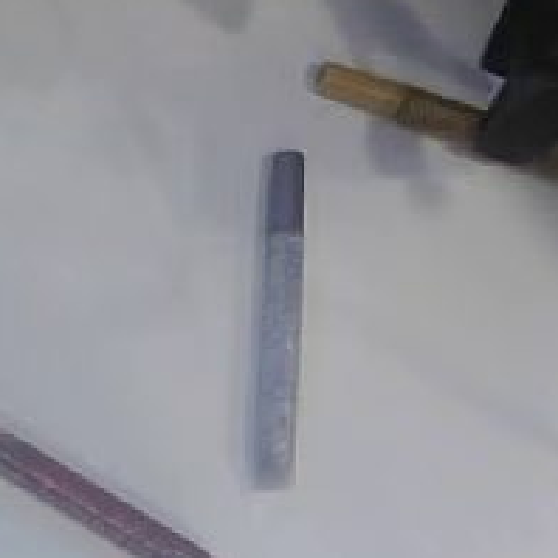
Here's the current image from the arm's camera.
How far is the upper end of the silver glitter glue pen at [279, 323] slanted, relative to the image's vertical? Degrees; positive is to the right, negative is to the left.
3
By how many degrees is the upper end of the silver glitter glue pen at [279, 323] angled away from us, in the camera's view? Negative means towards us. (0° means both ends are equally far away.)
15
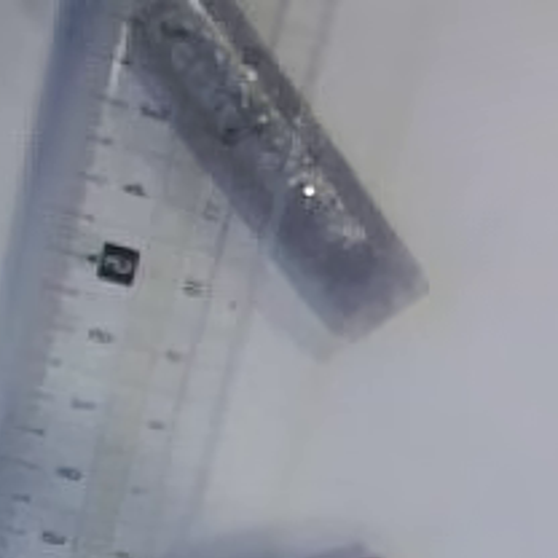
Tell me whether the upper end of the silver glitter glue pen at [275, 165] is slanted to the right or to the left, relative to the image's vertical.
to the left
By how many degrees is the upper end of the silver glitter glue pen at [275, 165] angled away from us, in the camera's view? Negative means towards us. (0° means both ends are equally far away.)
-12
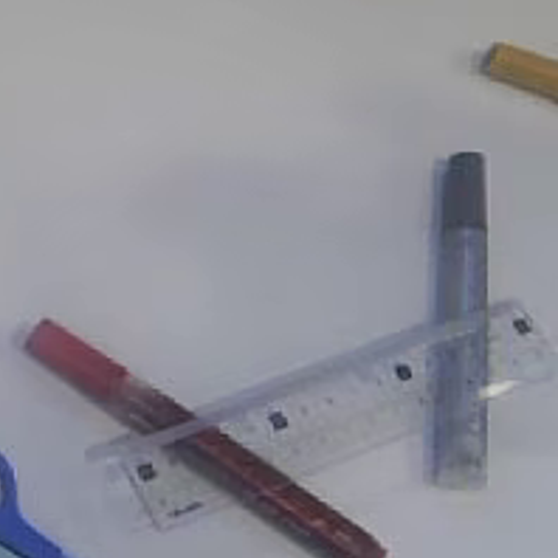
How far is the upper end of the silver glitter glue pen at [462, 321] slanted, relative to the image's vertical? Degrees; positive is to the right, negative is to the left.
0
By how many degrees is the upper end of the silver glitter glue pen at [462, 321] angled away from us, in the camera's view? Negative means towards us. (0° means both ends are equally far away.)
31
